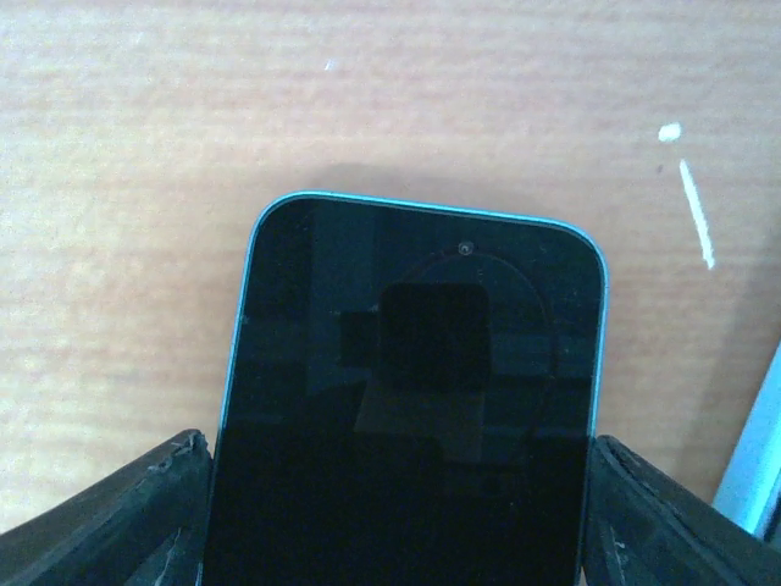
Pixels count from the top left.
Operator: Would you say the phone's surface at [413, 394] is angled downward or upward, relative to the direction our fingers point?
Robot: Upward.
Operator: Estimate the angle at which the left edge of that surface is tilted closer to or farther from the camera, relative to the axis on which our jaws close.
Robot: 0 deg.
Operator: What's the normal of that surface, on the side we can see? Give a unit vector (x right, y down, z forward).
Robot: (-0.03, -0.09, -1.00)
